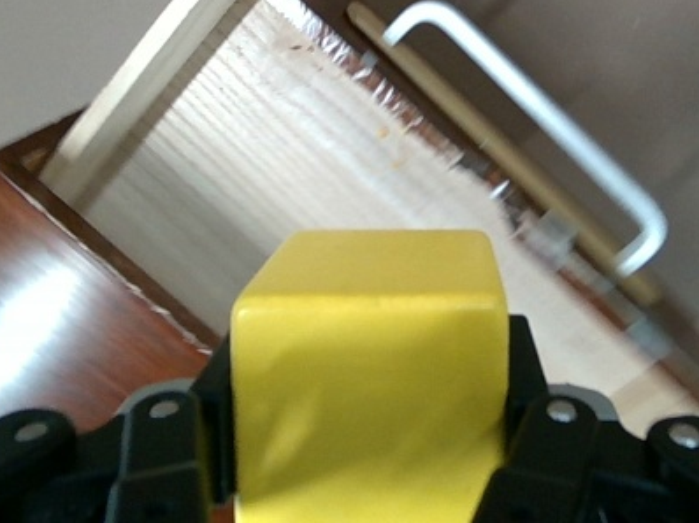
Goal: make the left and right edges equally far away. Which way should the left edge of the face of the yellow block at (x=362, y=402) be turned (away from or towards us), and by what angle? Turn it 6° towards us.
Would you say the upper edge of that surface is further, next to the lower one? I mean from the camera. No.
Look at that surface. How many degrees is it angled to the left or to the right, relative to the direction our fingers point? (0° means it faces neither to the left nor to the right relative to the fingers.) 1° left.
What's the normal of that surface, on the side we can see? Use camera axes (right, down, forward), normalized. x=-0.12, y=0.30, z=-0.95
